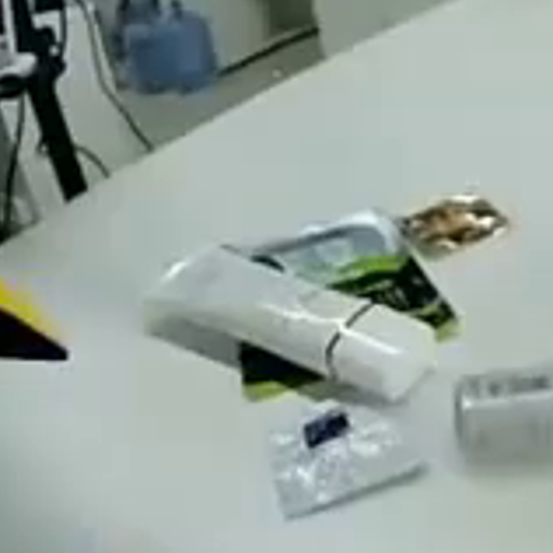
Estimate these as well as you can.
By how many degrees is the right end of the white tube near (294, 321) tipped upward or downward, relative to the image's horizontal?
down by 22°
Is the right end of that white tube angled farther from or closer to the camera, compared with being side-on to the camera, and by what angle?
closer by 44°
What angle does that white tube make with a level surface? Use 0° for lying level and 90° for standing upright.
1°
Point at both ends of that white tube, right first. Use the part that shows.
(429, 373) and (161, 265)
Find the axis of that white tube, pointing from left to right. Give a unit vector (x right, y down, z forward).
x=0.67, y=0.24, z=-0.70
